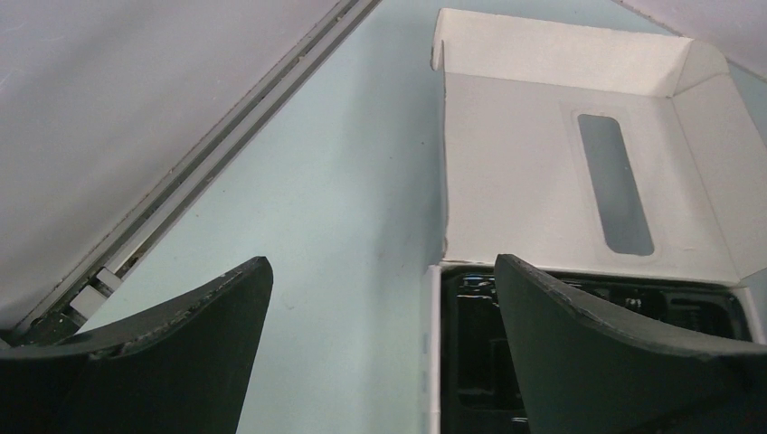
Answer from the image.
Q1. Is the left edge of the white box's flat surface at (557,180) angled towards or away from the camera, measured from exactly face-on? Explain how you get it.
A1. Normal (right, down, forward): [0.07, -0.45, -0.89]
Result: towards

